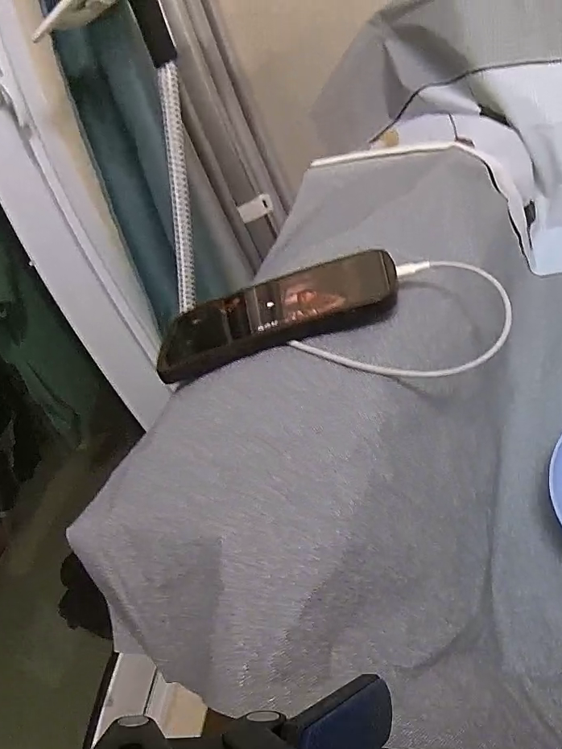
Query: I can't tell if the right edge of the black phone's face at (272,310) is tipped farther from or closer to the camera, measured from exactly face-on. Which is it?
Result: Closer.
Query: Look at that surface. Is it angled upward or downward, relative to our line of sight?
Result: Up.
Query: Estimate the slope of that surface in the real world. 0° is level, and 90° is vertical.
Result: 9°.
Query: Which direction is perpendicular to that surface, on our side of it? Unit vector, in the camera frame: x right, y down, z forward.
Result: (-0.35, -0.75, -0.57)
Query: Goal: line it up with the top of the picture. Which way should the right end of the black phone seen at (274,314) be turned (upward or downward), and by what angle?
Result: Turn it down by 18°.
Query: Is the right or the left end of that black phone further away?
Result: Left.
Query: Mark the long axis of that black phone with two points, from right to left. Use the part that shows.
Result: (398,278) and (153,359)
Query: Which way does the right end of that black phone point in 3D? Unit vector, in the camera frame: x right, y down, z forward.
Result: (0.94, -0.27, -0.21)
